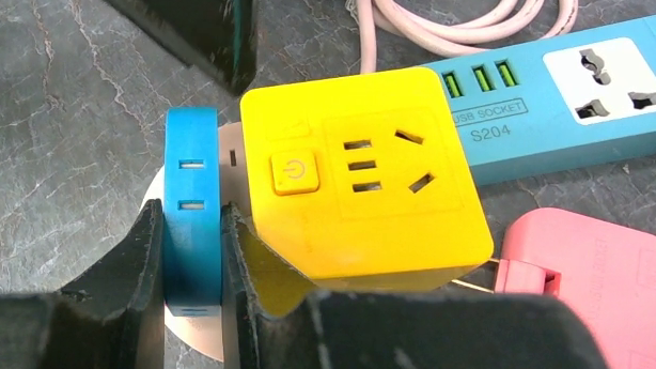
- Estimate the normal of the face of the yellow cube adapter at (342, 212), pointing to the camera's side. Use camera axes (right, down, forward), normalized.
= (0.11, -0.35, -0.93)
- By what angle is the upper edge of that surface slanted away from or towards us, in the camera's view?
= 17° away
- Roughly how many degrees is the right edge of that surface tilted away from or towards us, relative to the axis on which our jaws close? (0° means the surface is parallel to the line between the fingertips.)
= 8° towards
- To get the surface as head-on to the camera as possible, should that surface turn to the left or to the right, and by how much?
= turn it 8° left
